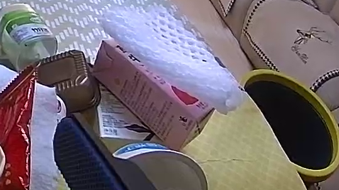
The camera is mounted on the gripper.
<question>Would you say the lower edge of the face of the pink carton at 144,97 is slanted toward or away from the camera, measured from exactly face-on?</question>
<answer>away</answer>
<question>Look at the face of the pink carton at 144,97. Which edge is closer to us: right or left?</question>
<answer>right</answer>
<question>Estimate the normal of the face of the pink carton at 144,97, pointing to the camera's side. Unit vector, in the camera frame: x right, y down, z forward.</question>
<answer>(-0.52, 0.24, -0.82)</answer>
